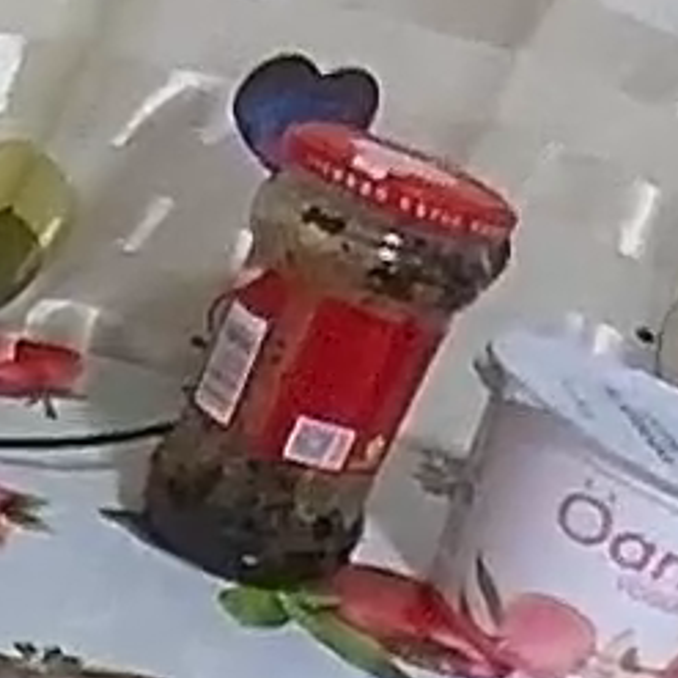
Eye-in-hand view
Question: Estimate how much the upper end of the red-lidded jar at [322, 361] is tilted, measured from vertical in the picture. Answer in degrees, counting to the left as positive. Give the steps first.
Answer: Ends: upper [422, 152]; lower [226, 575]
Result: -25

